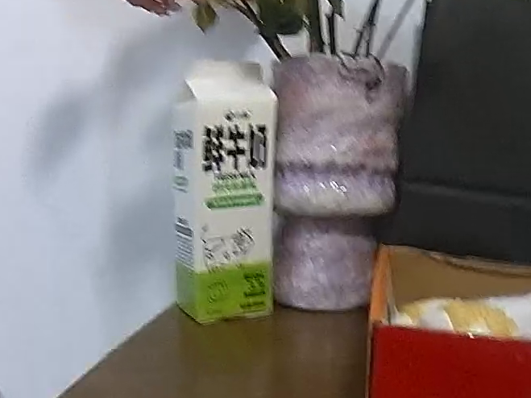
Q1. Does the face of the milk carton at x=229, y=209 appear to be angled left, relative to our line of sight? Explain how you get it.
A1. Normal (right, down, forward): (0.38, 0.09, -0.92)
Result: no

